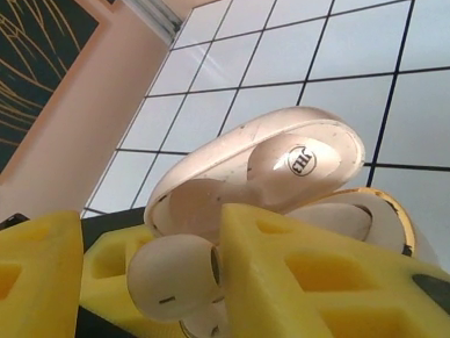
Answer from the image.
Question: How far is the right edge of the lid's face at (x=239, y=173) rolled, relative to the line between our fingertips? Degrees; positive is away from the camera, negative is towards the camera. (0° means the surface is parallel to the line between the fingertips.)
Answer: -7

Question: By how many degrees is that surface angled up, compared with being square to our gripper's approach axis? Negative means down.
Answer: 11

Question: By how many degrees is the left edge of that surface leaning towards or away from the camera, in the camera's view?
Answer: Towards the camera by 4°.

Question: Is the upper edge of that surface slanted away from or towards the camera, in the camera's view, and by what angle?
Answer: Towards the camera by 29°.

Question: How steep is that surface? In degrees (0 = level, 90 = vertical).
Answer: 72°.

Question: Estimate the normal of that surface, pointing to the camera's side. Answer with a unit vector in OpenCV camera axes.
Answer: x=0.04, y=0.48, z=-0.88

